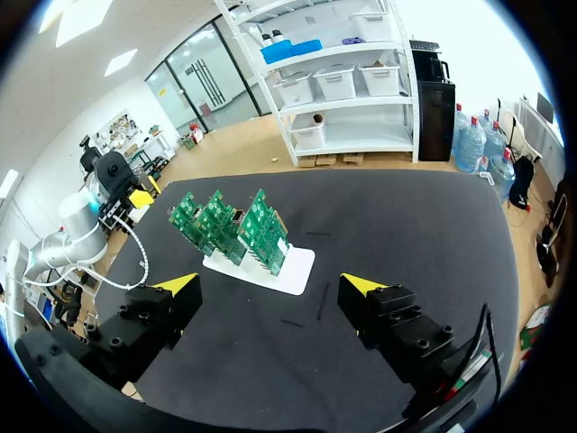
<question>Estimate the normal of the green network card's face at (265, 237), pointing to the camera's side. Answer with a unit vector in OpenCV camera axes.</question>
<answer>[0.89, 0.08, -0.45]</answer>
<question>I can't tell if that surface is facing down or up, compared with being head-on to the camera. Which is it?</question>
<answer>down</answer>
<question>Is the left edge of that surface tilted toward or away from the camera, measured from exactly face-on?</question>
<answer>toward</answer>
